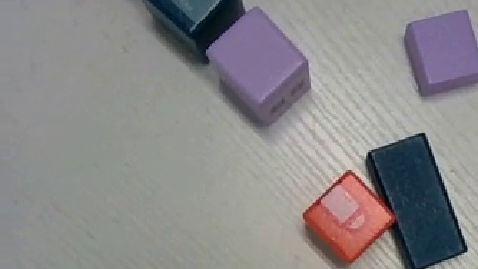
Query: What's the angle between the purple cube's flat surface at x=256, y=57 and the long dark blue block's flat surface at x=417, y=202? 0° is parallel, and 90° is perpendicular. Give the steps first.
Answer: Normal (right, down, forward): x=-0.14, y=-0.25, z=-0.96
Other normal: x=-0.15, y=-0.26, z=-0.95
Result: 1 degree
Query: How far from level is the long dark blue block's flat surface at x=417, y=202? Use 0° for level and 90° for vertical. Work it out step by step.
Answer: Normal (right, down, forward): x=-0.15, y=-0.26, z=-0.95
Up: x=-0.14, y=-0.24, z=-0.96
Result: 1 degree
